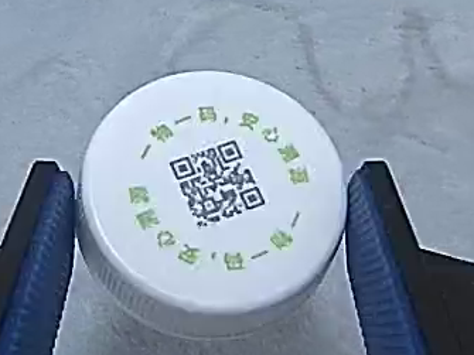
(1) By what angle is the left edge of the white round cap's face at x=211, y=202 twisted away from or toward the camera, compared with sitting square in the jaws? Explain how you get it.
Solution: Normal (right, down, forward): [0.13, -0.33, -0.93]
Line between the fingertips: [1.00, 0.00, 0.05]
Result: toward by 5°
